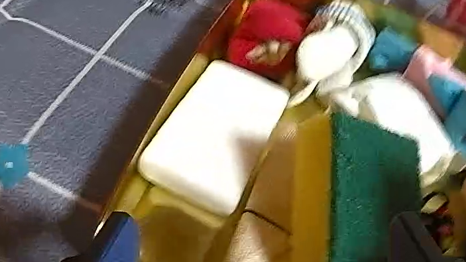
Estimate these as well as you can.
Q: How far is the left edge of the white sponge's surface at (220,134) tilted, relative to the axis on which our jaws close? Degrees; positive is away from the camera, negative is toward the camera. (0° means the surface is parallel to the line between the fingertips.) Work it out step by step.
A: Normal (right, down, forward): x=0.22, y=-0.55, z=-0.81
Line between the fingertips: x=1.00, y=0.01, z=-0.06
Result: -15
